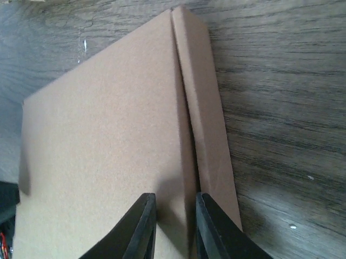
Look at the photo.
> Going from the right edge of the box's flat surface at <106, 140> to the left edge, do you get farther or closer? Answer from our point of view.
Farther.
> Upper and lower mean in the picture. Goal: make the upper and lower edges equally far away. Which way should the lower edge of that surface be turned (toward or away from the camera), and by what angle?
Turn it 4° away from the camera.
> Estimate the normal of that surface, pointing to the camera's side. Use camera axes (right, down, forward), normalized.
(-0.60, -0.08, -0.79)
